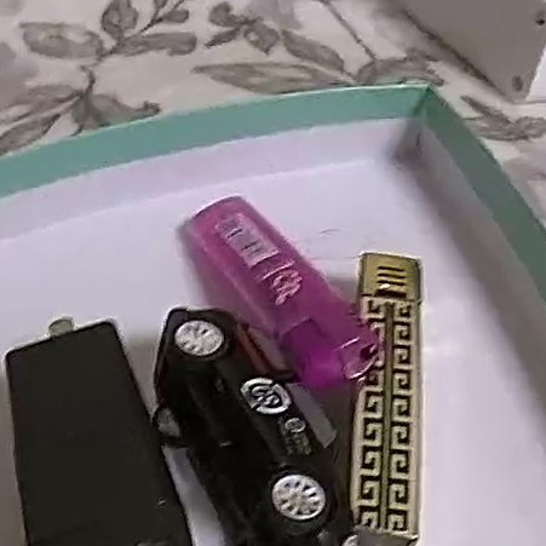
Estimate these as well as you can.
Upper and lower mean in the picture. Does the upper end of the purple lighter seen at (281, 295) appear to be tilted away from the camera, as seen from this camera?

yep

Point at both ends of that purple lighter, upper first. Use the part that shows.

(200, 209) and (360, 383)

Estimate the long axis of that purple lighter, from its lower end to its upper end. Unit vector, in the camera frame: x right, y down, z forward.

x=-0.42, y=-0.46, z=0.78

